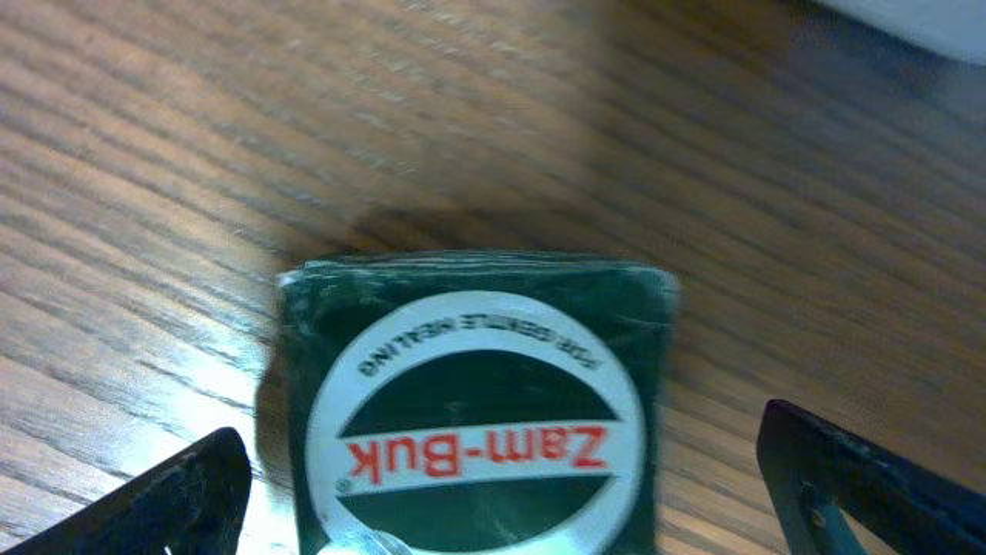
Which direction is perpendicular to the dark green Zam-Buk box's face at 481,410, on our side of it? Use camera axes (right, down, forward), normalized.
x=0.08, y=0.08, z=-0.99

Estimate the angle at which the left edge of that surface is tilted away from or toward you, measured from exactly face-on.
3 degrees toward

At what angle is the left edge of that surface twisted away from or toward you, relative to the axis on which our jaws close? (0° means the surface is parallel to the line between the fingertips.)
4 degrees toward

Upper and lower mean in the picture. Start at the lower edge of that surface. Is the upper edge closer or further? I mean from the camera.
closer

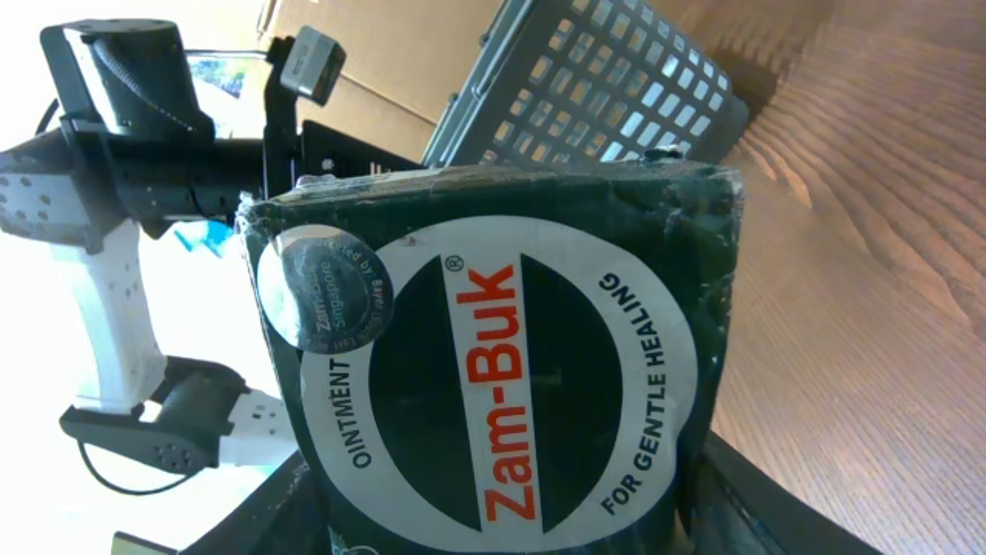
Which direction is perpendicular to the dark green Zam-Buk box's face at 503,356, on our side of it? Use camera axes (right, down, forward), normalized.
x=0.02, y=0.29, z=-0.96

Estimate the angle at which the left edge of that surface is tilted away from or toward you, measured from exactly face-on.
2 degrees toward

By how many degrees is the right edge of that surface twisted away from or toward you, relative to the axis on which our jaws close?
1 degree away

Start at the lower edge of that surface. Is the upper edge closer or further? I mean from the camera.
closer

